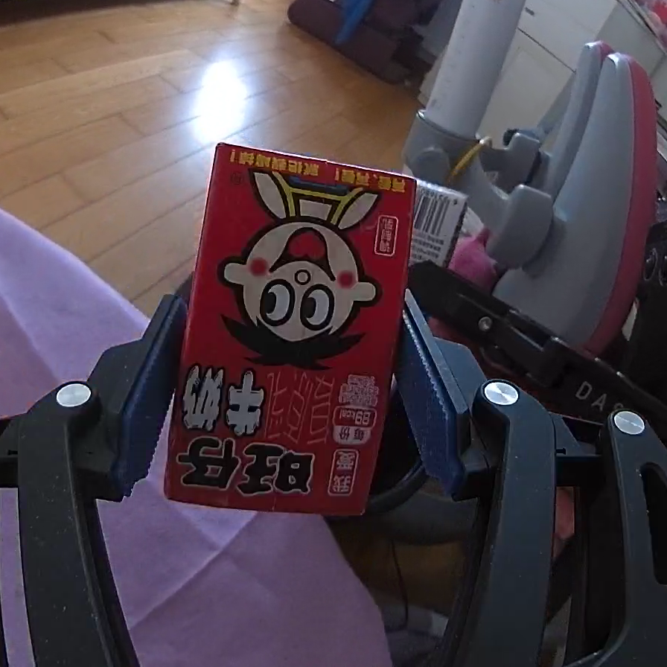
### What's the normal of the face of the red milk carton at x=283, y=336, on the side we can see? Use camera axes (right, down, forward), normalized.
[0.19, 0.15, -0.97]

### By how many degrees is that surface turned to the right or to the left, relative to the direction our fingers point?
Right by 4°.

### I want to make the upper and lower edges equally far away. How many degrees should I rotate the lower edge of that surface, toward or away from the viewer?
Turn it toward the viewer by 9°.

